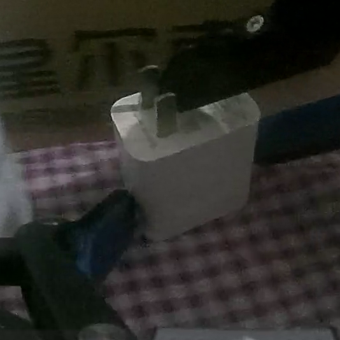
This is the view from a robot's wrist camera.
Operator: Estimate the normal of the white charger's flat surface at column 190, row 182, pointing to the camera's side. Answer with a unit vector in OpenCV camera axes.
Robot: x=0.40, y=0.71, z=-0.59
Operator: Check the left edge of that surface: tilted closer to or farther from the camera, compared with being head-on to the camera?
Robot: Closer to the camera.
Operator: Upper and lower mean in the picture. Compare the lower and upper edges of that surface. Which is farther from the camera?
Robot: The lower edge.
